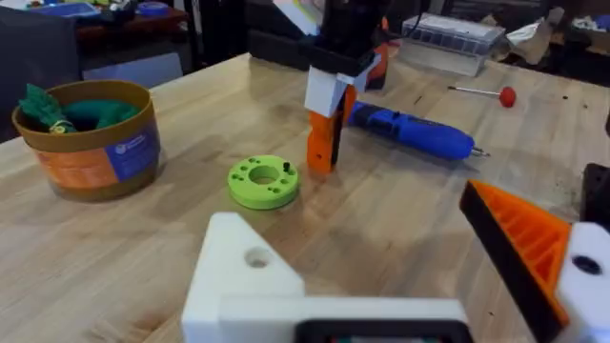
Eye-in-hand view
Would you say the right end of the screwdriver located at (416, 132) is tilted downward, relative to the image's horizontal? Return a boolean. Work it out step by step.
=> Ends: right (489, 156); left (350, 111)
Result: True
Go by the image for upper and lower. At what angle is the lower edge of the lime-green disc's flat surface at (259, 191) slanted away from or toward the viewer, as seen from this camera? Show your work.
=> Normal (right, down, forward): x=0.04, y=-0.78, z=-0.62
Result: Toward the viewer by 48 degrees.
